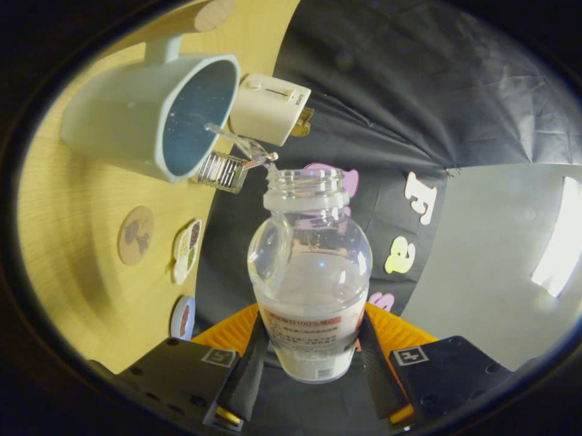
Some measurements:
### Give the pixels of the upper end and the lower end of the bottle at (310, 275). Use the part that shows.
(307, 163) and (316, 383)

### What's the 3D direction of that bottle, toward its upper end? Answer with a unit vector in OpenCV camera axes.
[-0.03, -1.00, -0.02]

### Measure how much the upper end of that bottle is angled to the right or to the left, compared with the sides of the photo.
2° to the left

